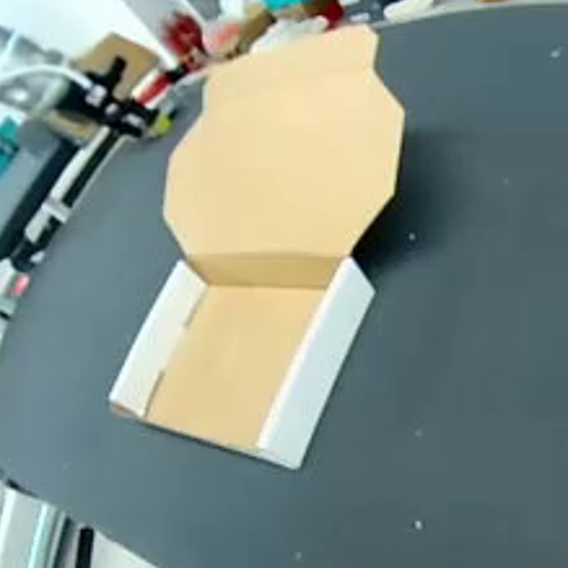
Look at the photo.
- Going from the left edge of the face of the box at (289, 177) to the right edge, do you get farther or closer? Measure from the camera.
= closer
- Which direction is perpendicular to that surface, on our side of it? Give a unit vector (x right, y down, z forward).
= [-0.69, -0.01, -0.73]
